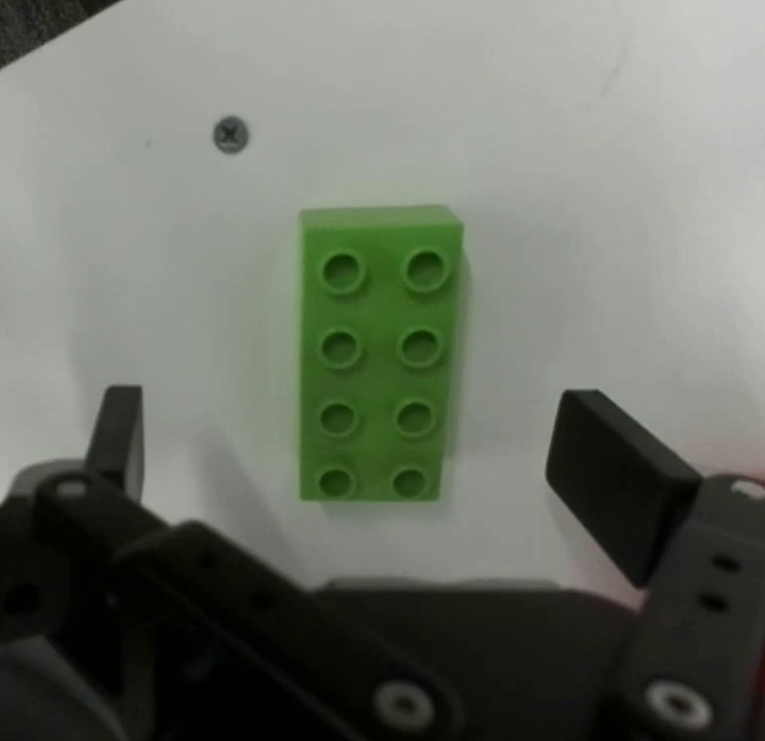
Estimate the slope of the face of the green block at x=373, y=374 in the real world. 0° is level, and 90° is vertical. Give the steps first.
Normal (right, down, forward): [0.13, 0.47, -0.87]
Up: [0.11, 0.36, -0.92]
Result: 7 degrees

